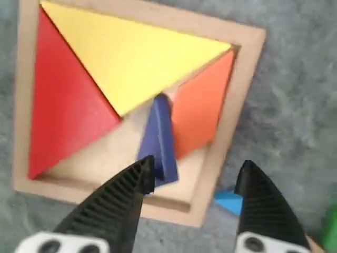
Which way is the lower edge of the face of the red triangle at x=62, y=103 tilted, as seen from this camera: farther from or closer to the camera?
farther from the camera
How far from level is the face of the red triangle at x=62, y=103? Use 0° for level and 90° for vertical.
4 degrees
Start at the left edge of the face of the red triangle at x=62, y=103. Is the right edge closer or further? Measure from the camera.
closer
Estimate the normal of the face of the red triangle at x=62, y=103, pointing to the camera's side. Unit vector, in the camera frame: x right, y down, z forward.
[-0.07, 0.27, -0.96]
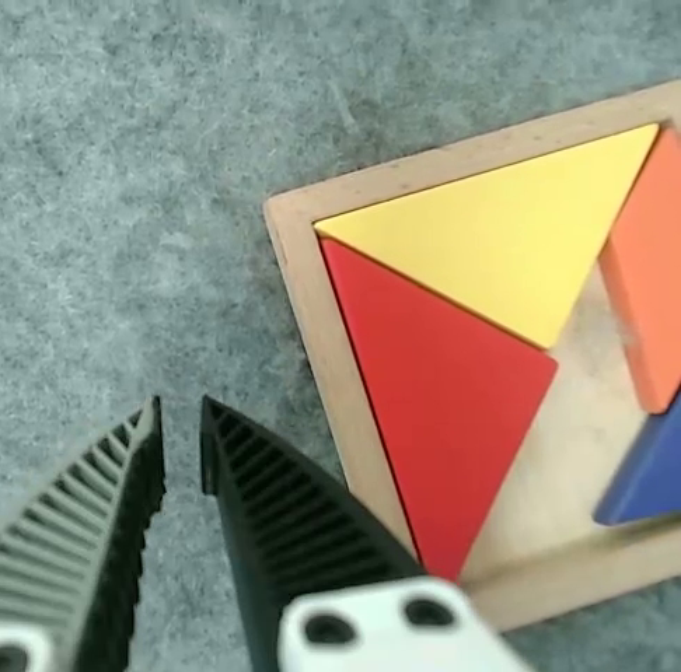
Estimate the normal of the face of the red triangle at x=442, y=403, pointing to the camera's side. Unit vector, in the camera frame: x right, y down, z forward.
[0.17, -0.11, -0.98]
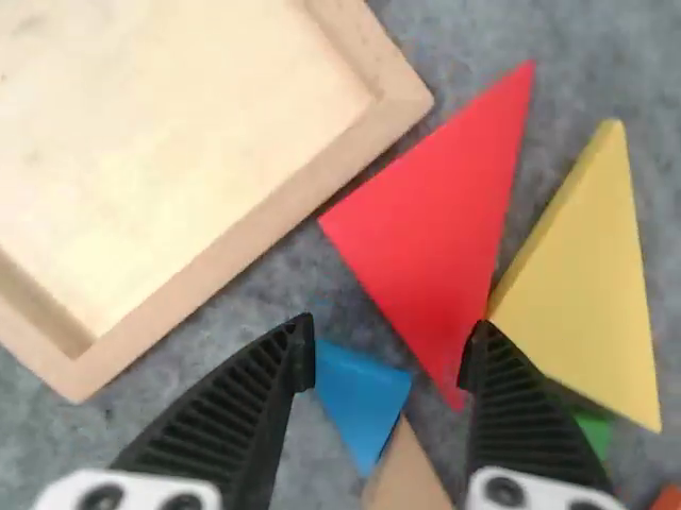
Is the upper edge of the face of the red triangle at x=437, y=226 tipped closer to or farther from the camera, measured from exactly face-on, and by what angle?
8 degrees closer to the camera
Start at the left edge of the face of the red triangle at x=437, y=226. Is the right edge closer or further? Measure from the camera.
further
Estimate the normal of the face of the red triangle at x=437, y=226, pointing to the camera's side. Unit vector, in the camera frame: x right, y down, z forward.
[0.09, 0.19, -0.98]
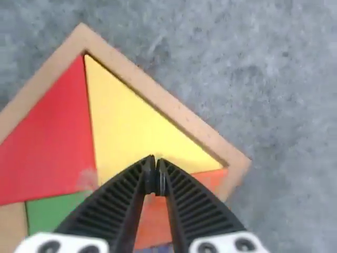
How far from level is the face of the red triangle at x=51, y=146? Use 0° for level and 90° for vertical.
2 degrees
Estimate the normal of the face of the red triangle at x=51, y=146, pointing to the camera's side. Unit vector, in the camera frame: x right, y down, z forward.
[0.17, -0.04, -0.98]
